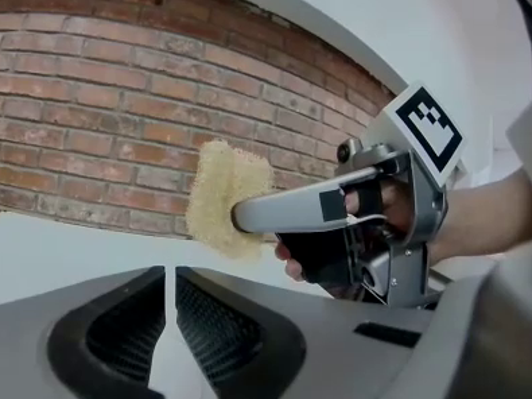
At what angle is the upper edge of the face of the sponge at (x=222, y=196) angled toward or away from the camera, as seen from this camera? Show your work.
Normal (right, down, forward): [0.53, -0.05, -0.85]
Result: Away by 4 deg
